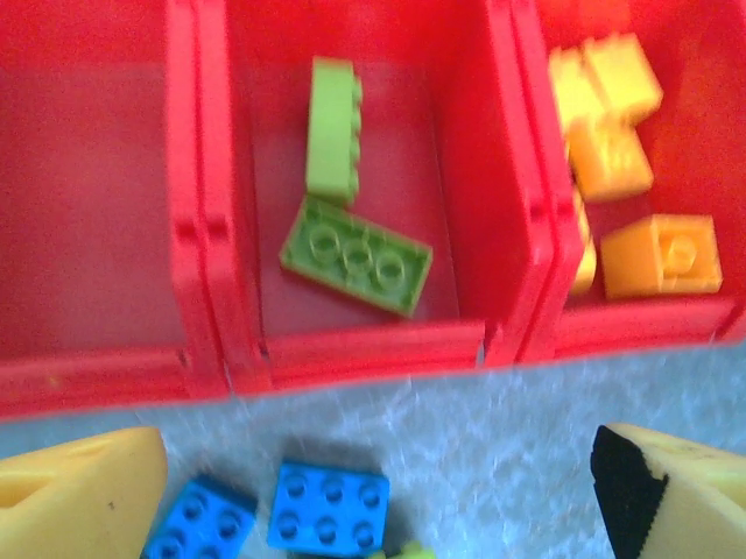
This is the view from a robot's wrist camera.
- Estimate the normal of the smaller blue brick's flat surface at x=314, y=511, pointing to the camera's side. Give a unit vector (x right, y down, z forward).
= [0.15, -0.20, -0.97]
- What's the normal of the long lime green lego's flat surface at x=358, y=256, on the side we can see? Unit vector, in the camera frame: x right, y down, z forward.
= [0.10, -0.08, -0.99]
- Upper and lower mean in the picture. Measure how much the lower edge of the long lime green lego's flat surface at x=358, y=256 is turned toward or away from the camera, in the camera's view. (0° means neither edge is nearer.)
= 8 deg toward
